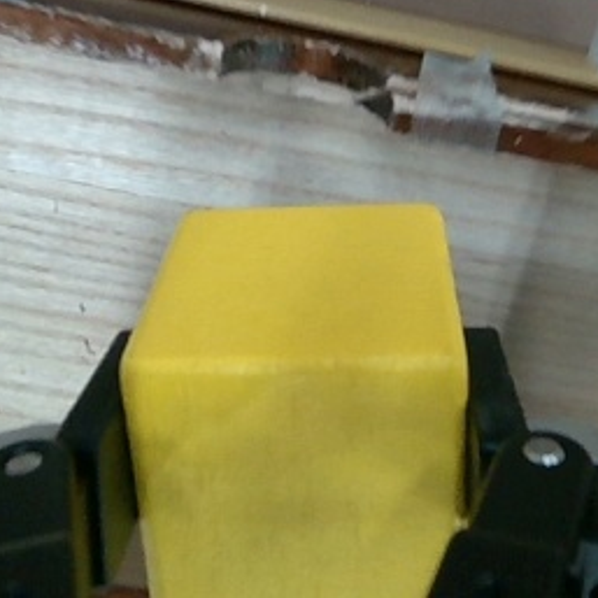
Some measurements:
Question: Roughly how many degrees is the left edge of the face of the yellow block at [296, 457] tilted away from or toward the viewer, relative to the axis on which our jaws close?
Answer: 0°

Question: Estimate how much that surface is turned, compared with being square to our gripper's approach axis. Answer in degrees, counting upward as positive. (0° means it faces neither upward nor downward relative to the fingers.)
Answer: -9

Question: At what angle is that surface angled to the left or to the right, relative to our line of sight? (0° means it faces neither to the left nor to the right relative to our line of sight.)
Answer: 4° to the left

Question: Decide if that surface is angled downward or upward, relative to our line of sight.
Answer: Downward

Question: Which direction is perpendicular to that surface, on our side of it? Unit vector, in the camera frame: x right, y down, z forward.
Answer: x=-0.06, y=0.52, z=-0.85

